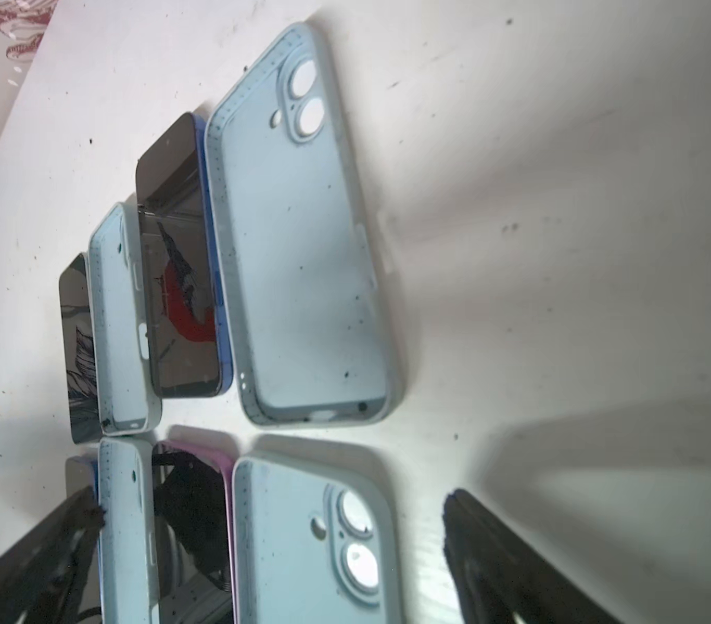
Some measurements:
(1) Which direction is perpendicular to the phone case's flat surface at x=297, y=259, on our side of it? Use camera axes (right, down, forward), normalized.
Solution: x=-0.50, y=-0.02, z=-0.87
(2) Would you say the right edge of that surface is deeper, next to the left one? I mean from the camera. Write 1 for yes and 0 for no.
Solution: 0
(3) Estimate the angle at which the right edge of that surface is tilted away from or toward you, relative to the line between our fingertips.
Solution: 44° toward.
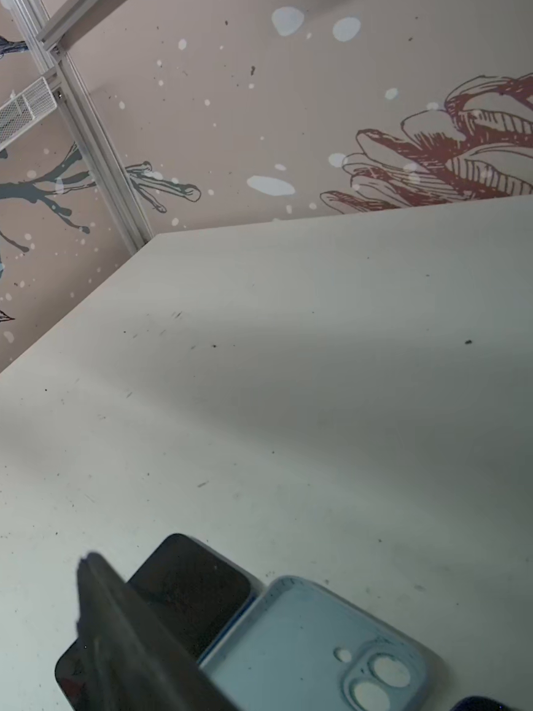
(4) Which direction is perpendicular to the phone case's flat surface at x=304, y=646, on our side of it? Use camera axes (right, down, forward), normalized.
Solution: x=-0.25, y=-0.75, z=-0.61
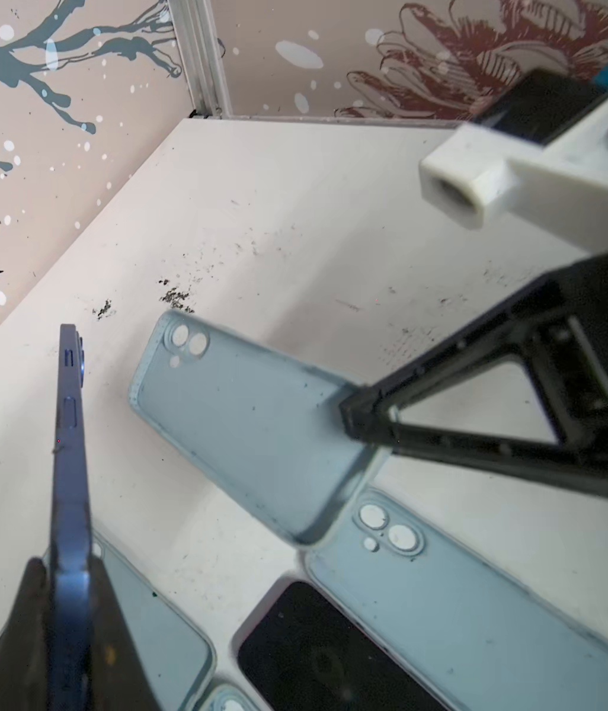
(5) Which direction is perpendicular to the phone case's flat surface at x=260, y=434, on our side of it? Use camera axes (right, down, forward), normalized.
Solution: x=-0.18, y=-0.37, z=-0.91
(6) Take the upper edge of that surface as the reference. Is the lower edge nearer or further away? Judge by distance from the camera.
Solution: Nearer.
